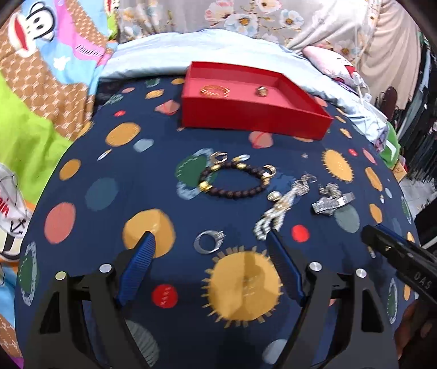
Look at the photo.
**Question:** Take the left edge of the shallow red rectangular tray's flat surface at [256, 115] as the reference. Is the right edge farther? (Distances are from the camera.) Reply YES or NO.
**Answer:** YES

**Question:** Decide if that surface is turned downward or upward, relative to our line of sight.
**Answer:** downward

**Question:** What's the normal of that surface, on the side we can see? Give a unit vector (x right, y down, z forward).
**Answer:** (0.07, 0.82, -0.57)

